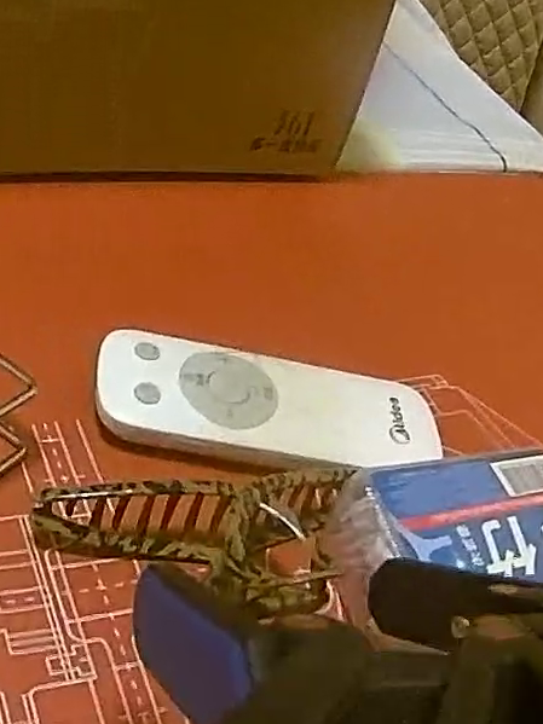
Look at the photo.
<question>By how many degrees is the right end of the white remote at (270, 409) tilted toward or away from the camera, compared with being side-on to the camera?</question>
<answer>away by 20 deg</answer>
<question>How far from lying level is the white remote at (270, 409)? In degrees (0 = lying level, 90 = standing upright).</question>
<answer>1 deg</answer>
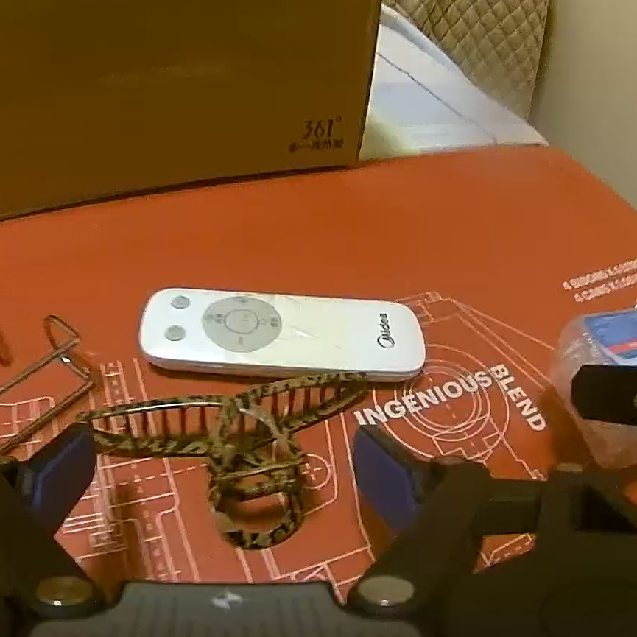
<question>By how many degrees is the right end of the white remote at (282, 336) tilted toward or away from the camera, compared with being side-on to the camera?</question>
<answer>away by 5 deg</answer>
